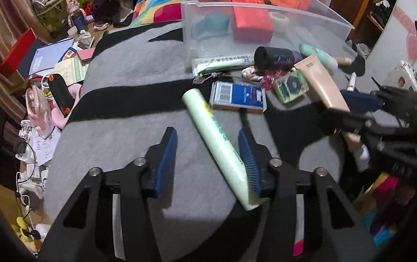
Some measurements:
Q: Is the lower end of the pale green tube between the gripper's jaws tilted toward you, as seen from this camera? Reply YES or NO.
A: YES
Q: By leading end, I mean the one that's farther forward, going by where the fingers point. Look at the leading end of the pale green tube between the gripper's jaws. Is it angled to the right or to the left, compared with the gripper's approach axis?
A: To the left.
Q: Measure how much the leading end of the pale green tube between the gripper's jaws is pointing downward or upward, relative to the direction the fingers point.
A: 37 degrees upward.
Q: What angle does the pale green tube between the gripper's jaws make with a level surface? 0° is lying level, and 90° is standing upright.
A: 1 degree.
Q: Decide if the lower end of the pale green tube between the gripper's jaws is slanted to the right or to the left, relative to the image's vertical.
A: To the right.
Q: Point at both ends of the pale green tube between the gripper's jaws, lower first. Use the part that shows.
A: (254, 208) and (190, 89)
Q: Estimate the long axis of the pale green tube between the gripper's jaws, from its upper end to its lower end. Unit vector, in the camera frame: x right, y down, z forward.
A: [0.42, 0.83, -0.36]
